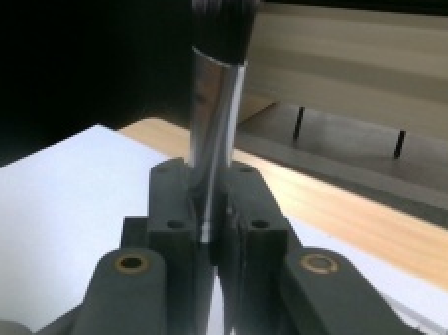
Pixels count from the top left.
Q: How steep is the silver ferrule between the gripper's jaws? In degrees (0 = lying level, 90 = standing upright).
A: 81°.
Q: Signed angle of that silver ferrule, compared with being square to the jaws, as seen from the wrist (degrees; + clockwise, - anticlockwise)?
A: 1
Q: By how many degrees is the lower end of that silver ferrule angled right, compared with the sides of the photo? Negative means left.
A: -4
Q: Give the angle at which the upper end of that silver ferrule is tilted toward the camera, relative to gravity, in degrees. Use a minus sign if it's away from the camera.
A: -5
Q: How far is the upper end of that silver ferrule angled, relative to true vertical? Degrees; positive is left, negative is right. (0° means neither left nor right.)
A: -7
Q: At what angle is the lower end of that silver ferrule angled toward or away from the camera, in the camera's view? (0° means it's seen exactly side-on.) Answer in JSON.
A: {"direction": "away", "degrees": 25}
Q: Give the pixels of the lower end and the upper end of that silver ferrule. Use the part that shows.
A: column 205, row 242 and column 220, row 49
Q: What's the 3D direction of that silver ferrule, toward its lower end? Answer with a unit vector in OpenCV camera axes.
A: [-0.08, 0.90, 0.44]
